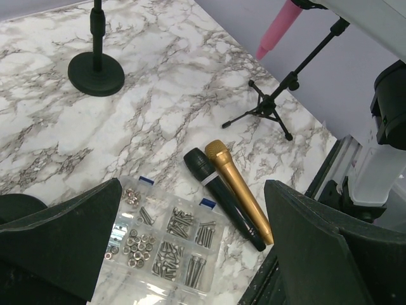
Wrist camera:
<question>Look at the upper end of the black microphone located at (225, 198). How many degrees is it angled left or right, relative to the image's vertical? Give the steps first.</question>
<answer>Ends: upper (189, 151); lower (263, 249)
Result: 37° left</answer>
